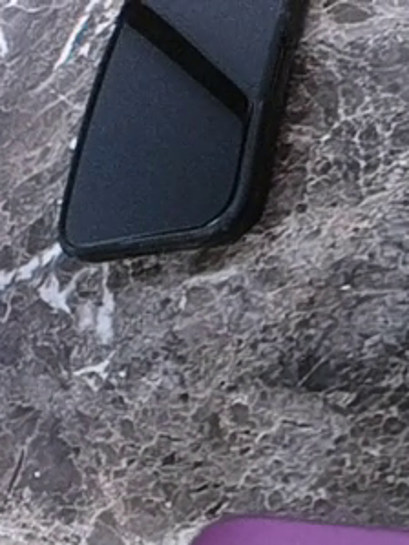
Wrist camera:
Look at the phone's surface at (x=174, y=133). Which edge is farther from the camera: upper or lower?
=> upper
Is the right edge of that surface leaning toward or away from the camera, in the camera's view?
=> toward
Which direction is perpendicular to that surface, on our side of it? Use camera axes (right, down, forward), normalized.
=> [-0.56, -0.28, -0.78]
